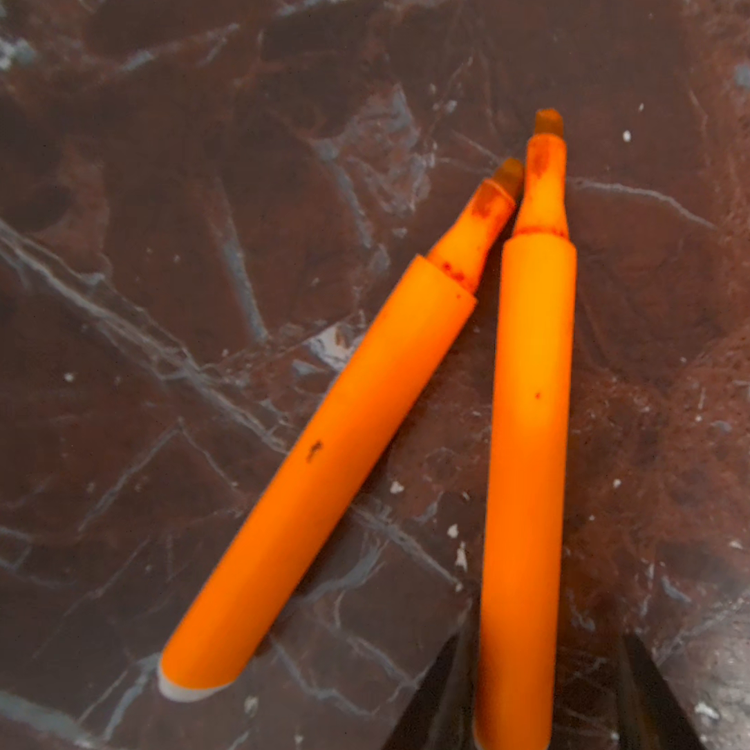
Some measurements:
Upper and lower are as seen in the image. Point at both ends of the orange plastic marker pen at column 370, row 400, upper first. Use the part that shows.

column 521, row 164 and column 178, row 701

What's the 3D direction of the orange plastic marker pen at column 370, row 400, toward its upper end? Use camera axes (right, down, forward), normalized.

x=0.53, y=-0.83, z=-0.18

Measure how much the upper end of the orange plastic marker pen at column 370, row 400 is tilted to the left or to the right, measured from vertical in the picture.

to the right by 33 deg

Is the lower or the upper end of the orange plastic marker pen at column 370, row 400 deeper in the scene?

the lower end

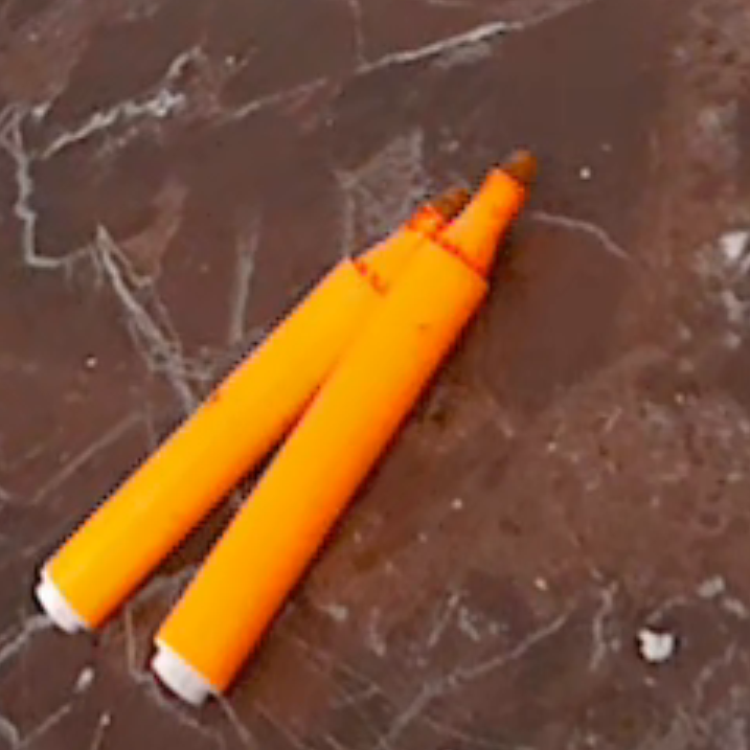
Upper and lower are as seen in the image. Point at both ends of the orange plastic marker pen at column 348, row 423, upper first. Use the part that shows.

column 518, row 154 and column 176, row 695

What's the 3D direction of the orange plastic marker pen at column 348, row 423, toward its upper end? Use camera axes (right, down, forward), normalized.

x=0.56, y=-0.82, z=0.12

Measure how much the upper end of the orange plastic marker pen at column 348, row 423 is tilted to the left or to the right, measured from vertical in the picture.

to the right by 32 deg

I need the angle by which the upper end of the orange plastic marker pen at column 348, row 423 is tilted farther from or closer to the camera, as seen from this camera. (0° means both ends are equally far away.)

farther from the camera by 6 deg

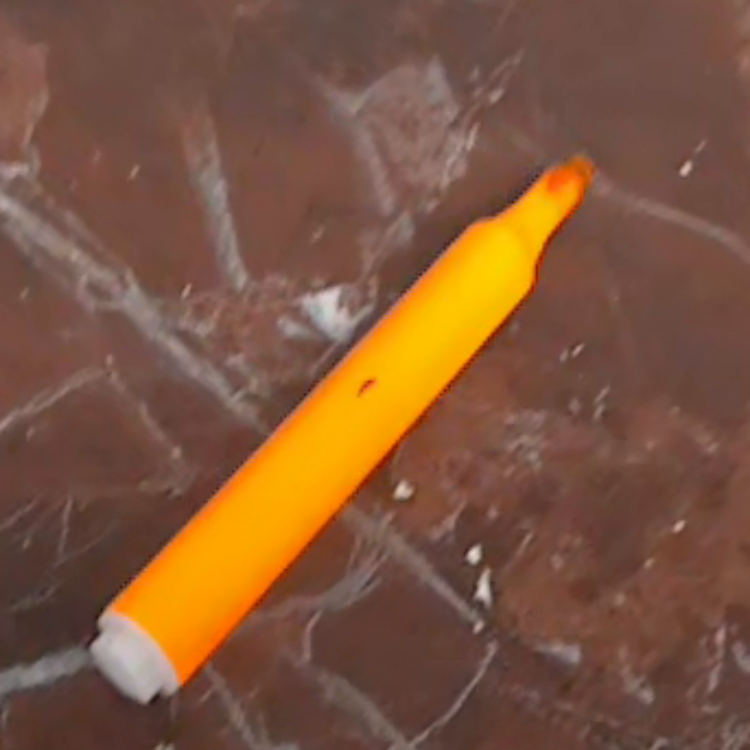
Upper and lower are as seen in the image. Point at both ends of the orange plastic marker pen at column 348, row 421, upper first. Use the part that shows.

column 584, row 160 and column 111, row 683

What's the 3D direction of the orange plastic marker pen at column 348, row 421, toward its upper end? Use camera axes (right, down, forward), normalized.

x=0.62, y=-0.64, z=0.46

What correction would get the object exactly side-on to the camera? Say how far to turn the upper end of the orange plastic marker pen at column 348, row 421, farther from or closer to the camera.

turn it closer to the camera by 27 deg

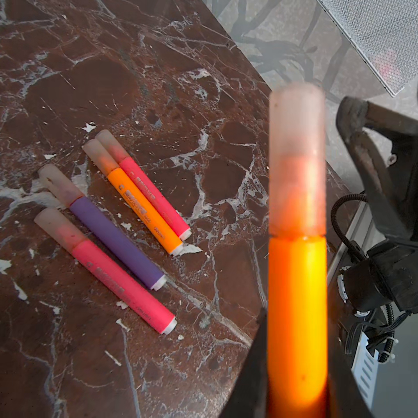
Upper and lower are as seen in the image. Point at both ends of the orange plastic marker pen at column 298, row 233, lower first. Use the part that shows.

column 298, row 417 and column 298, row 83

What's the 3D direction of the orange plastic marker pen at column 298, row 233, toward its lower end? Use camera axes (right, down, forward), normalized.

x=0.00, y=1.00, z=0.04

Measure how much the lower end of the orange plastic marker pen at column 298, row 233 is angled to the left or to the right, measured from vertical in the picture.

0 deg

